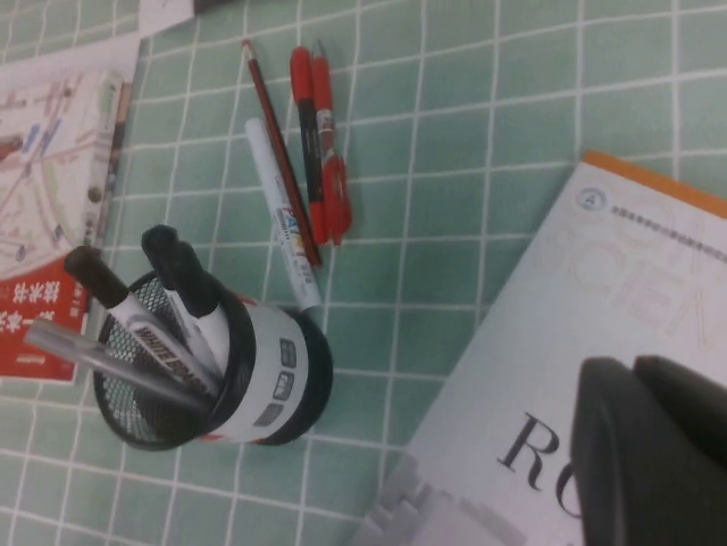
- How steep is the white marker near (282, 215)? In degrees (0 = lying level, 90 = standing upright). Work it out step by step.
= Ends: upper (251, 118); lower (311, 308)
Axis, lower to upper (right, down, forward): x=-0.31, y=-0.85, z=0.43
Up: x=-0.45, y=-0.26, z=-0.86
Result: 1 degree.
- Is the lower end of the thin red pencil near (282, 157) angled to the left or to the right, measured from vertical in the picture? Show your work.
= Ends: lower (317, 266); upper (245, 39)
Result: To the right.
